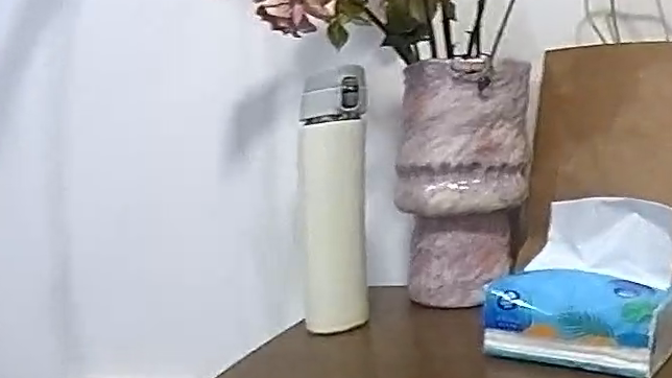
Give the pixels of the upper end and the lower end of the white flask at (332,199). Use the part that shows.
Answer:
(332,68) and (344,331)
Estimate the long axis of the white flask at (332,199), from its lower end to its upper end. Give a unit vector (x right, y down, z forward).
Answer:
(-0.11, -0.99, -0.07)
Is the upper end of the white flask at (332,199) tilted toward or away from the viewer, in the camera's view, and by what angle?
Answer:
5 deg toward.
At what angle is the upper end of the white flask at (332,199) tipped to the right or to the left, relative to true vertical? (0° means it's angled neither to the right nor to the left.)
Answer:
2 deg left.
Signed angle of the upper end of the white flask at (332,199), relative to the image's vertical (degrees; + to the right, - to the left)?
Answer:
-3
